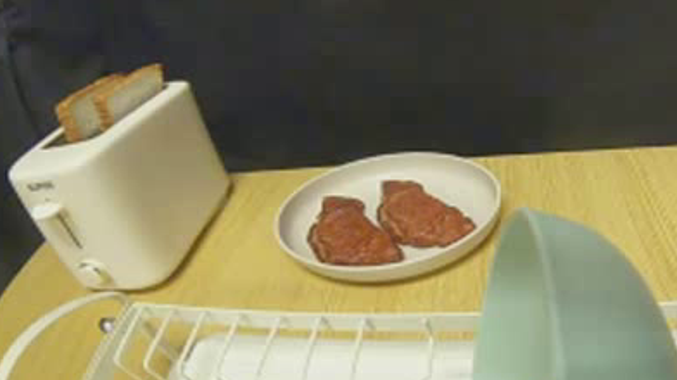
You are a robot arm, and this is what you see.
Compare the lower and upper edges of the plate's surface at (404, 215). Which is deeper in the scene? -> Upper
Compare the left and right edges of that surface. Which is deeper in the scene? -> Left
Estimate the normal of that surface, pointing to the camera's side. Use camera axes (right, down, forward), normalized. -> x=-0.24, y=-0.84, z=-0.48
